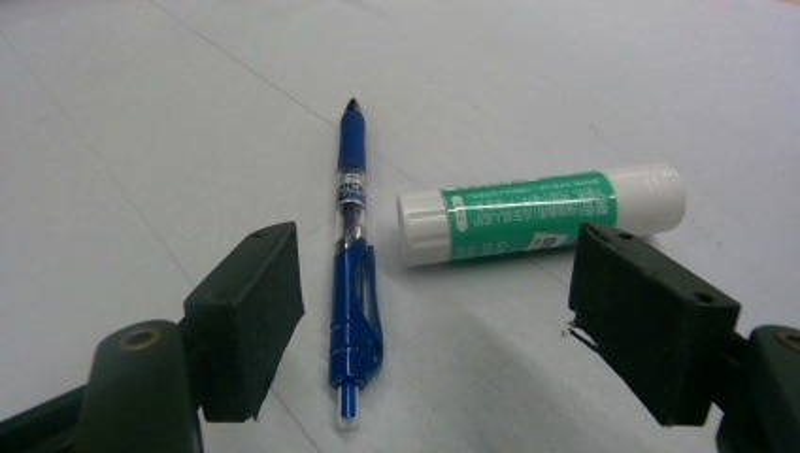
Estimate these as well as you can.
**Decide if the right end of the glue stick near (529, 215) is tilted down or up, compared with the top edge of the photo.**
Up.

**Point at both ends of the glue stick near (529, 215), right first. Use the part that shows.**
(684, 188) and (401, 236)

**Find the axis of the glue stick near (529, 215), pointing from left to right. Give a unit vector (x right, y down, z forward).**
(0.98, -0.17, 0.06)

